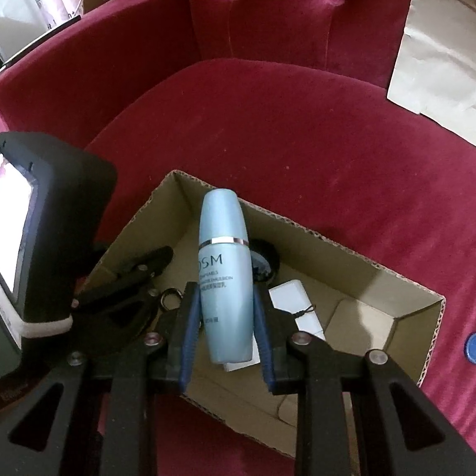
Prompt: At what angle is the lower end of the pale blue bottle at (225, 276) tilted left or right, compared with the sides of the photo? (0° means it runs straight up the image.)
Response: 2 degrees right

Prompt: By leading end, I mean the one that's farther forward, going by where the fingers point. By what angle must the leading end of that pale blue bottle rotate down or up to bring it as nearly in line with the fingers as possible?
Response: turn it 57 degrees down

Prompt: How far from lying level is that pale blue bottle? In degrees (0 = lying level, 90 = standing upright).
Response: 12 degrees

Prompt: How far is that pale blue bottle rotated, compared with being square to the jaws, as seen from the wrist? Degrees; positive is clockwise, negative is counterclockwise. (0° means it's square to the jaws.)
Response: -3

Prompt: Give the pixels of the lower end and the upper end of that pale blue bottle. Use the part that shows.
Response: (229, 363) and (222, 188)

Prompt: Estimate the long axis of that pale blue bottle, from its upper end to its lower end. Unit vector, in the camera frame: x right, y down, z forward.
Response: (0.05, 0.97, -0.25)

